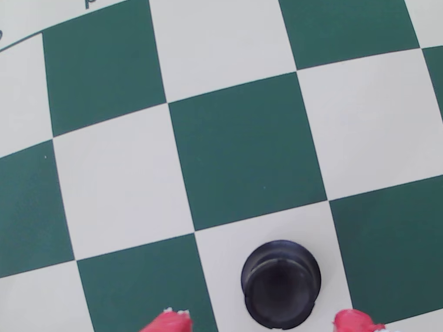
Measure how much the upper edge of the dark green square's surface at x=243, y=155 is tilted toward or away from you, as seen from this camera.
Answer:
6° away from me
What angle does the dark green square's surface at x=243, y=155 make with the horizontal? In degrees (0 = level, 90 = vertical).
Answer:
0°
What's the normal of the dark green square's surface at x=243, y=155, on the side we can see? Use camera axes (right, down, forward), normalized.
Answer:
(-0.12, -0.09, -0.99)
